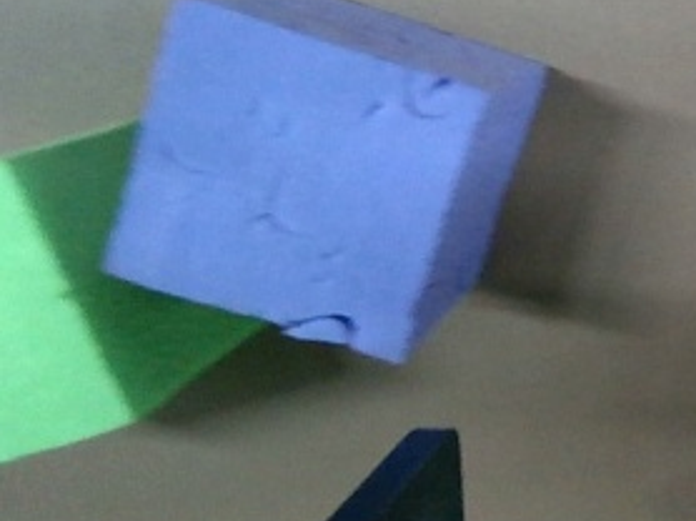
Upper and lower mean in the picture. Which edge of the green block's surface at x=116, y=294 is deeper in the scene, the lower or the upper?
The upper edge
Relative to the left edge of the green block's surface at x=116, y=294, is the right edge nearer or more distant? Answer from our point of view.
More distant
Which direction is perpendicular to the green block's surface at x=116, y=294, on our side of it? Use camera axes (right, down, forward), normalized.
(0.83, -0.25, -0.49)
